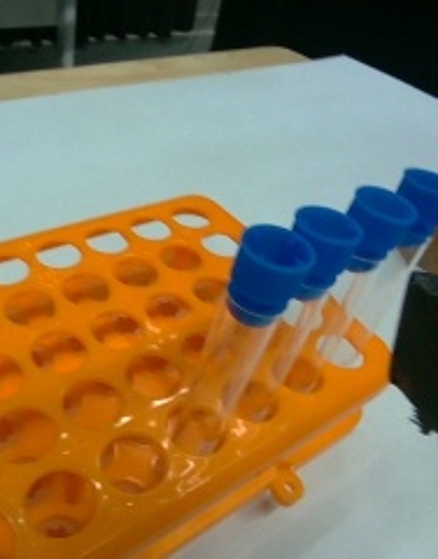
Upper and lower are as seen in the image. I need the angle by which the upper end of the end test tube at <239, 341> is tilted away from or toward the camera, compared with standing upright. 1° toward the camera
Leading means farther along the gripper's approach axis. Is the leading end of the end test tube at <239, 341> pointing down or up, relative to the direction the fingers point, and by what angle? 64° down
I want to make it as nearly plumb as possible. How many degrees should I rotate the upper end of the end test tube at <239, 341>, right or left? turn it 1° left
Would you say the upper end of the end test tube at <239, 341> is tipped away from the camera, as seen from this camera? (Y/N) N
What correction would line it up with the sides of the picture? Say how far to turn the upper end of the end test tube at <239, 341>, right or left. turn it 24° left
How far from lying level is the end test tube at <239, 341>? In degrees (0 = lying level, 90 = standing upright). 88°
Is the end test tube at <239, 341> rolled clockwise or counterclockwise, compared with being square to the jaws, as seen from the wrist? clockwise
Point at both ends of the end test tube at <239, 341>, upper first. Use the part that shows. <288, 230> and <190, 453>
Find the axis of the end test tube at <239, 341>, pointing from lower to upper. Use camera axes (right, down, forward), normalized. [0.24, -0.71, -0.66]
